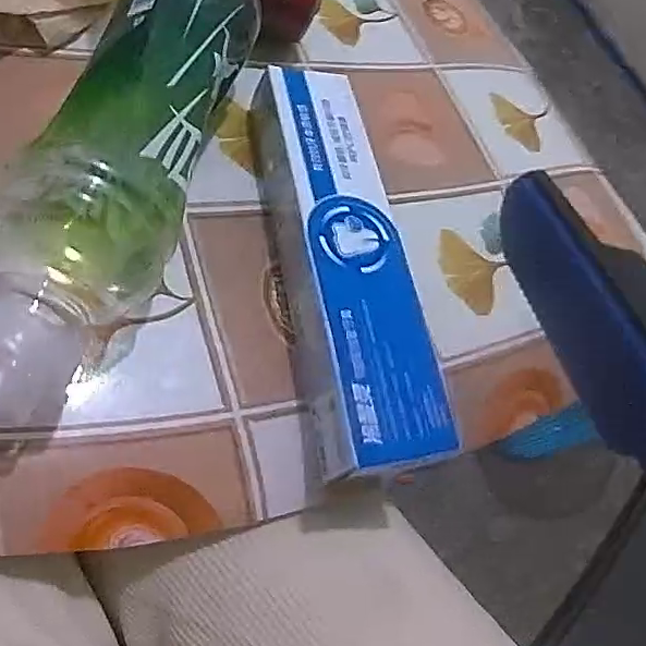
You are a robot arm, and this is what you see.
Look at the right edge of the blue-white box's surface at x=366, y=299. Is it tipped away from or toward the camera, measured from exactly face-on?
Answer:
Away
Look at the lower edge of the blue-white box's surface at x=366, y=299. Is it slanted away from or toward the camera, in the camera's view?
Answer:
Toward
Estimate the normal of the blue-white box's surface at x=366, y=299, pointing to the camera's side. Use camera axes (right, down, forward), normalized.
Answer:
(0.37, -0.37, -0.85)
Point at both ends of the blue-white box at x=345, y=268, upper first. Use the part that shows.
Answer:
x=289, y=61 and x=396, y=471
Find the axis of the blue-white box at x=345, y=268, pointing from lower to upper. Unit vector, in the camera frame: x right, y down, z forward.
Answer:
(-0.22, -0.93, 0.30)
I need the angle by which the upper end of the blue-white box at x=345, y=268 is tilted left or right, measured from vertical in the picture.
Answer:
15 deg left
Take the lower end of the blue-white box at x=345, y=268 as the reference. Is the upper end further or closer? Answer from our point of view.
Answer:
Further
